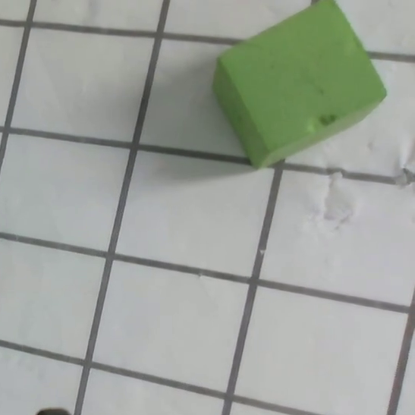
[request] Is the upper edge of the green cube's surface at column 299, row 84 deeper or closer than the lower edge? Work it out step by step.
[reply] Normal (right, down, forward): x=0.05, y=-0.13, z=-0.99
Result: Deeper.
